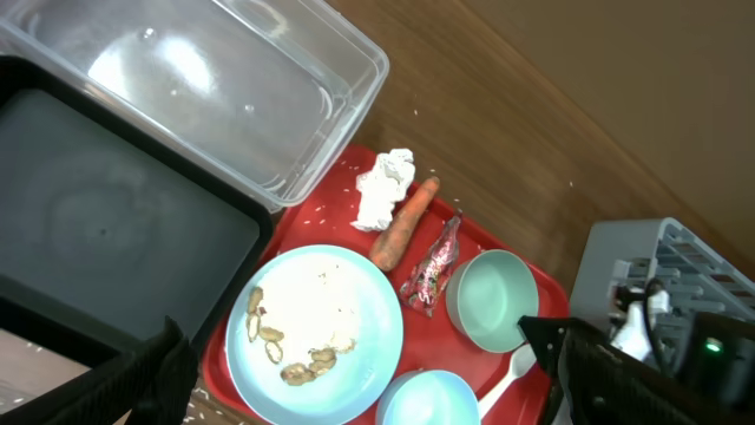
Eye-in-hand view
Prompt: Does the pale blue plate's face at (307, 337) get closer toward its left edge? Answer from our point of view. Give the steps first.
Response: Normal (right, down, forward): x=0.37, y=-0.14, z=-0.92
Result: yes

